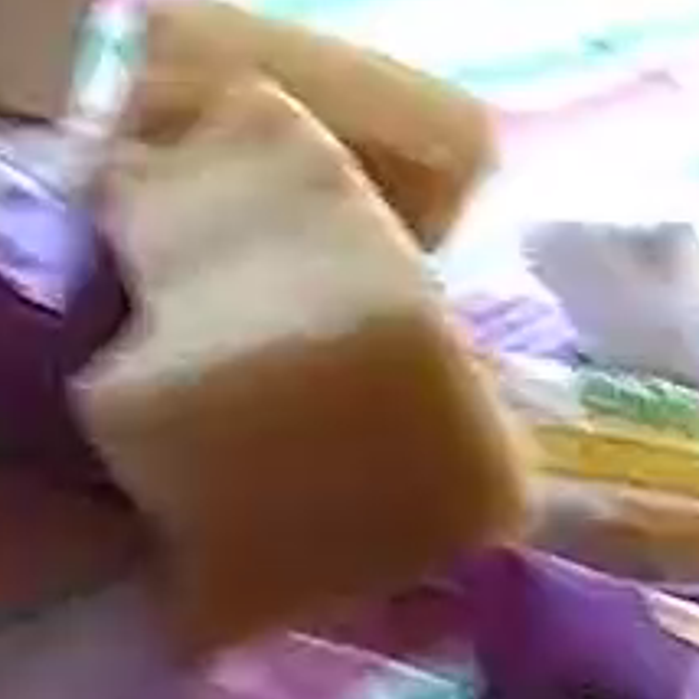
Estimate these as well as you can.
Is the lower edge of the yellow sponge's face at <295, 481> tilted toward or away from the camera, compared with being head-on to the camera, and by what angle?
Away by 24°.
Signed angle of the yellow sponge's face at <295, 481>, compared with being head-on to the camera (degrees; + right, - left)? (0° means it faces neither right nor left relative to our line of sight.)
2
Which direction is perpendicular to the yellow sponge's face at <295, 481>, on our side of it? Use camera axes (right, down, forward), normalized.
x=0.06, y=0.35, z=-0.93
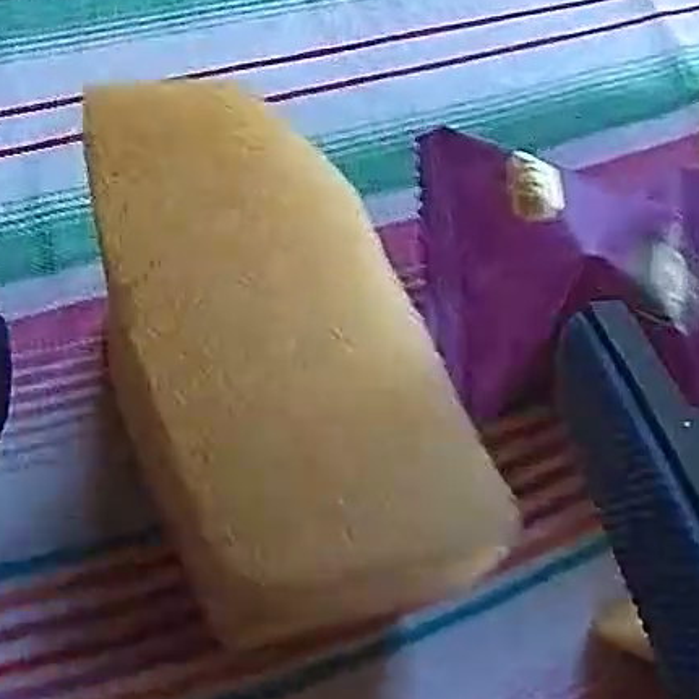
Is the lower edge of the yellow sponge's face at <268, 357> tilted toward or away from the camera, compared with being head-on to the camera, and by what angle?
Toward by 16°.
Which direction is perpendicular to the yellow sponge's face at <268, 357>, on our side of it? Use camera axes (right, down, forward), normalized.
x=0.16, y=-0.29, z=-0.94
